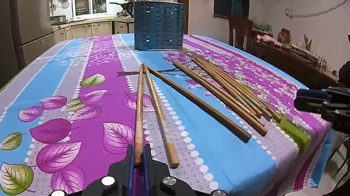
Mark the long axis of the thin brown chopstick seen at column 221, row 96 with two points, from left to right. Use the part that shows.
column 173, row 61 and column 265, row 134
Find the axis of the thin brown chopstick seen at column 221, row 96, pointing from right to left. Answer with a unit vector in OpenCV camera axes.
[-0.45, -0.48, 0.75]
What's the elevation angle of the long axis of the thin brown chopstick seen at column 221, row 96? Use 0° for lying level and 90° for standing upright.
0 degrees
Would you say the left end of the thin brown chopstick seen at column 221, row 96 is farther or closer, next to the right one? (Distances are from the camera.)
Farther
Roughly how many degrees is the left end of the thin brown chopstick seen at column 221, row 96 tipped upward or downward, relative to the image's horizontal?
38 degrees upward
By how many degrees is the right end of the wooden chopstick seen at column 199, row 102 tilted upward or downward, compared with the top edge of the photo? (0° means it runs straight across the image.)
35 degrees downward
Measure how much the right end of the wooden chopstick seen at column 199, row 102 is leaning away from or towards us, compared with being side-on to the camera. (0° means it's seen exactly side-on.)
39 degrees towards us
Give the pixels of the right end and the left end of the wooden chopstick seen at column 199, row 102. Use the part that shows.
column 248, row 140 and column 146, row 67
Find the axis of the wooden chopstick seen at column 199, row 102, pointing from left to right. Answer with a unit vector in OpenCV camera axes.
[0.61, 0.45, -0.65]
